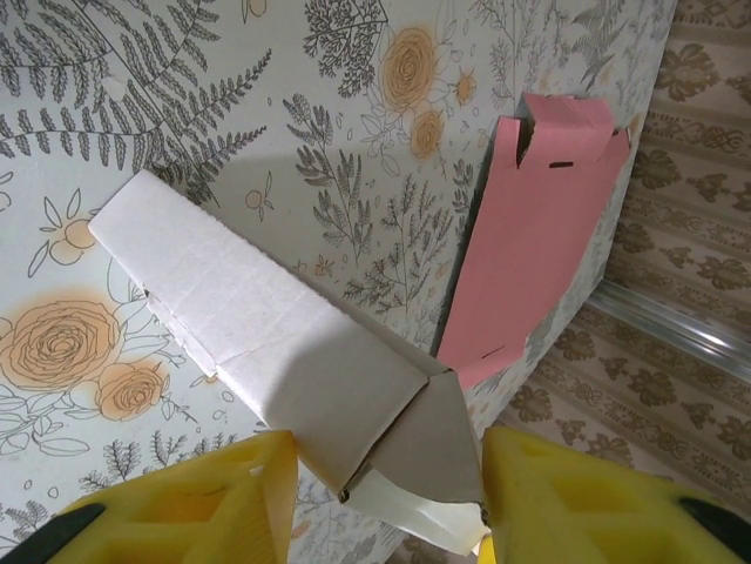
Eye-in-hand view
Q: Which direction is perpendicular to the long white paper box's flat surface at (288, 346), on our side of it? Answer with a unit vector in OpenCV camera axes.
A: x=-0.36, y=-0.42, z=-0.83
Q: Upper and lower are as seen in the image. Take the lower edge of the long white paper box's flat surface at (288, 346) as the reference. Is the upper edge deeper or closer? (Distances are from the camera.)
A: deeper
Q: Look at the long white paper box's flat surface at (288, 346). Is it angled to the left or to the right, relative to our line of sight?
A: left
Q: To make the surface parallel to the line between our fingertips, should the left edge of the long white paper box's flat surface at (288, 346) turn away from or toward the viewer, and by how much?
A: turn it 20° toward the viewer
